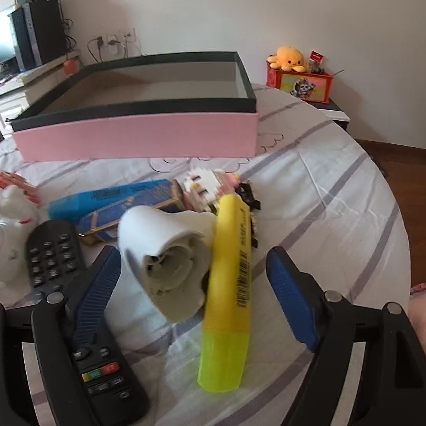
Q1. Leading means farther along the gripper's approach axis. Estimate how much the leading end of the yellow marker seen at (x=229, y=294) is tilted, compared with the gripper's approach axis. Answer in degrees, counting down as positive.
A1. -47

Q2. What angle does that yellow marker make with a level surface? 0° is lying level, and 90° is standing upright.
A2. 19°.

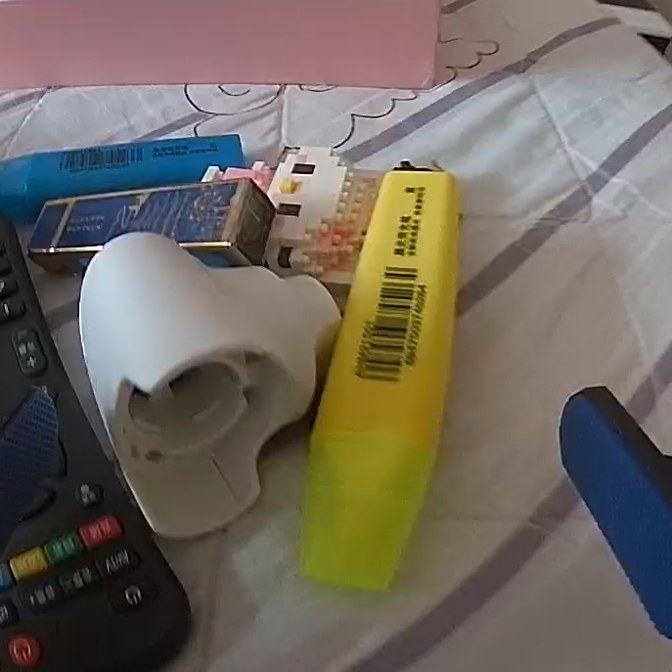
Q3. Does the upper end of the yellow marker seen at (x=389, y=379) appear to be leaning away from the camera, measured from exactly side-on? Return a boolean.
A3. True

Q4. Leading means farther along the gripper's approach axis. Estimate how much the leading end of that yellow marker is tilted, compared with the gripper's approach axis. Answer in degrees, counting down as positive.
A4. -37

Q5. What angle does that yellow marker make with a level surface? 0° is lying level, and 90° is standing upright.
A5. 7°.

